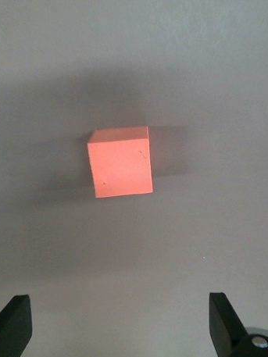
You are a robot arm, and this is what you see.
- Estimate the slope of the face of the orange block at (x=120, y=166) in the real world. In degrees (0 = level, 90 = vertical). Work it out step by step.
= Normal (right, down, forward): [-0.03, 0.36, -0.93]
Up: [-0.02, 0.37, -0.93]
Result: 1°
